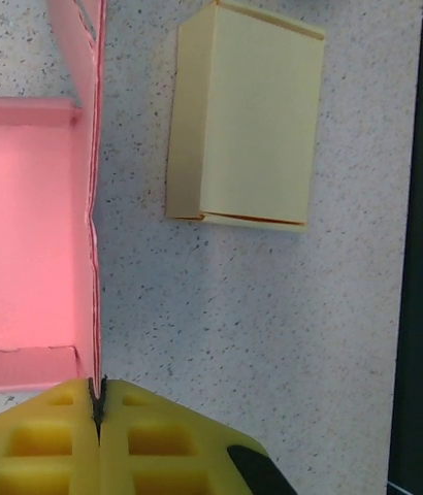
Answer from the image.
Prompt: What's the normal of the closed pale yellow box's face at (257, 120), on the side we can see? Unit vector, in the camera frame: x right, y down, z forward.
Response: x=0.60, y=0.07, z=-0.80

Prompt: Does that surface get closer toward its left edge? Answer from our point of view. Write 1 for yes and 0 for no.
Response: 1

